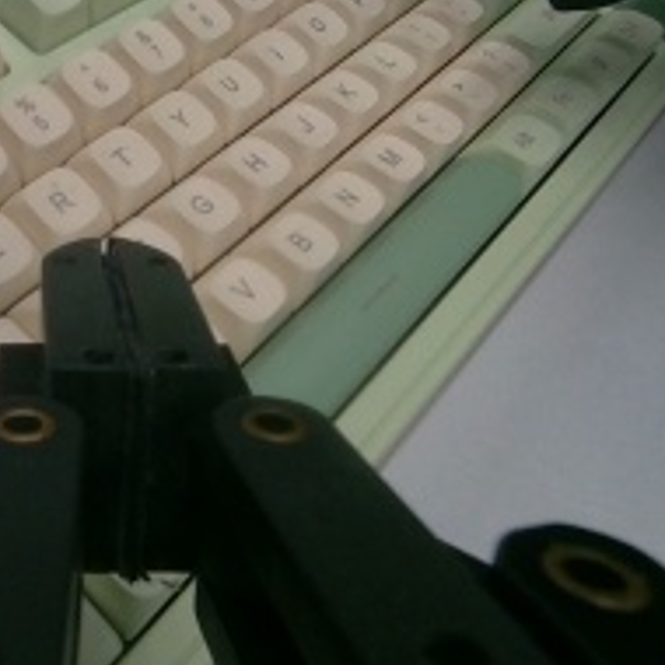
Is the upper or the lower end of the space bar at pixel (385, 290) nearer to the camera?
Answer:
lower
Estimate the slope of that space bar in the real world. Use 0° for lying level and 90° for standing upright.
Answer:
0 deg
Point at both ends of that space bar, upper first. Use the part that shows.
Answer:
(511, 159) and (271, 407)
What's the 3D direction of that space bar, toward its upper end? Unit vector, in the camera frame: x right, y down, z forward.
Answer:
[0.52, -0.57, 0.64]
